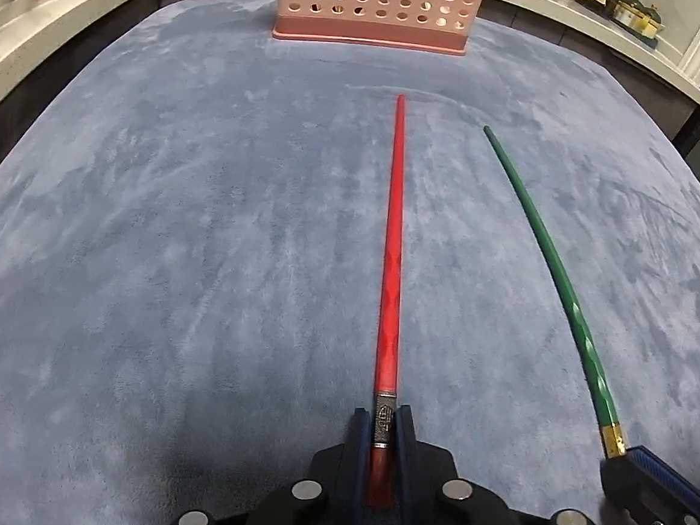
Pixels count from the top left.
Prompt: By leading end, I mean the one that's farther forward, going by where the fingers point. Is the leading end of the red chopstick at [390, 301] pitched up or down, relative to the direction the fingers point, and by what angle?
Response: Up by 47 degrees.

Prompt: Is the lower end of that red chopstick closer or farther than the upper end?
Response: Closer.

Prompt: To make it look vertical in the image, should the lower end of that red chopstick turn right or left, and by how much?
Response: Turn it right by 3 degrees.

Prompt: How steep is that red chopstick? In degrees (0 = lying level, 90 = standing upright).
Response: 1 degree.

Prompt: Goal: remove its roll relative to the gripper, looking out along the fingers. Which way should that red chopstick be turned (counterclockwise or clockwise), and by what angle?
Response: Turn it counterclockwise by 5 degrees.

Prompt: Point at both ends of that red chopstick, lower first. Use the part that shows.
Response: [377, 508] and [401, 94]

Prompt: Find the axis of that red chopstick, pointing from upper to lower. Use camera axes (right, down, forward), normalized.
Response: (-0.11, 0.80, -0.59)

